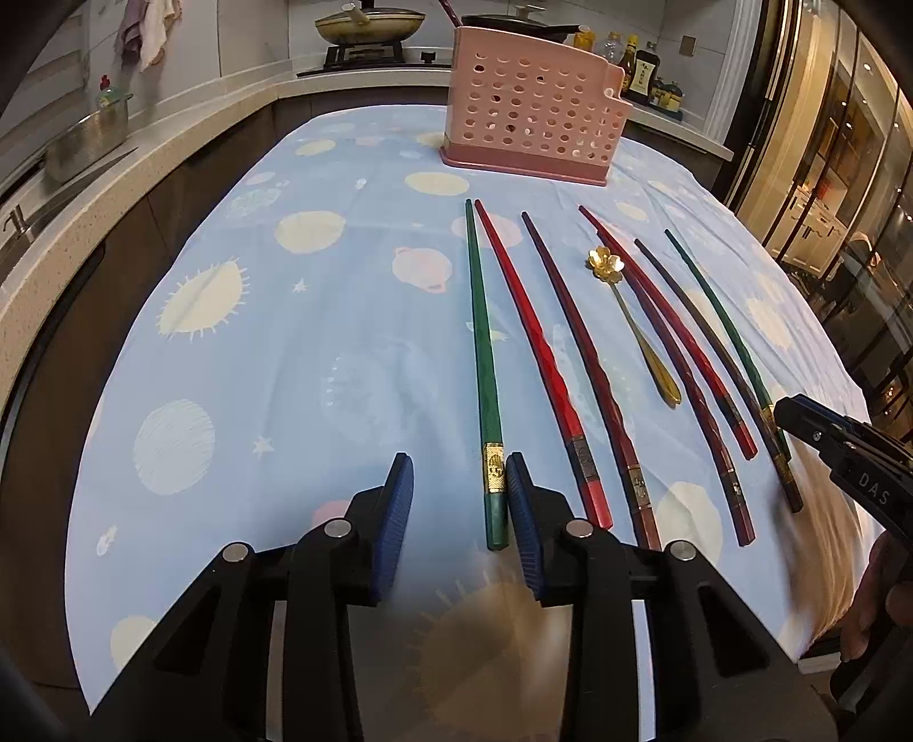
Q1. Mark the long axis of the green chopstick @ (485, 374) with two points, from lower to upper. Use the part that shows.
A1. (499, 550) and (467, 199)

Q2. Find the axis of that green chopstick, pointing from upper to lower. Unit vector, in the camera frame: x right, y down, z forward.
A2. x=0.02, y=0.80, z=-0.60

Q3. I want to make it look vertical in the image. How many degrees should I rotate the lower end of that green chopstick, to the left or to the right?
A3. turn it left by 5°

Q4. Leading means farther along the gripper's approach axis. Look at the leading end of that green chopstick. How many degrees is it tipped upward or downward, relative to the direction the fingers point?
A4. up by 38°

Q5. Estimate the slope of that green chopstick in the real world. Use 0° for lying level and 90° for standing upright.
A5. 1°

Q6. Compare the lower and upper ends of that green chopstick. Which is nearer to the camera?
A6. lower

